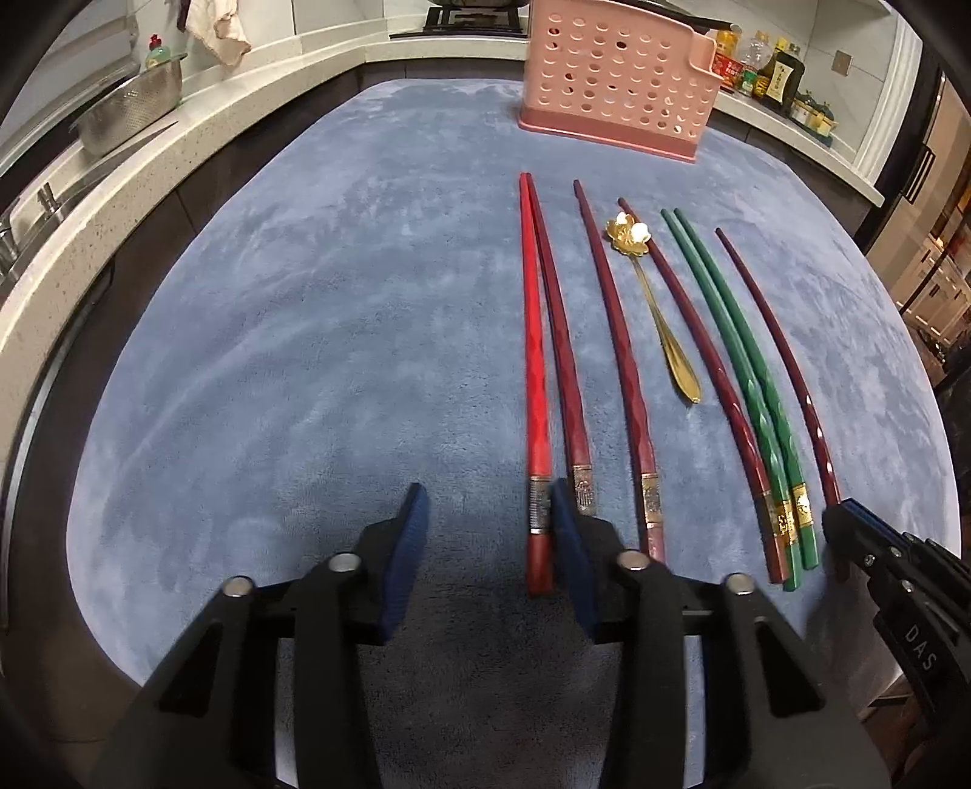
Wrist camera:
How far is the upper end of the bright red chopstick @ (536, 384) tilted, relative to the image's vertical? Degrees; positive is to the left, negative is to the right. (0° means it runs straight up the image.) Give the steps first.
Ends: upper (523, 173); lower (538, 596)
Result: 2
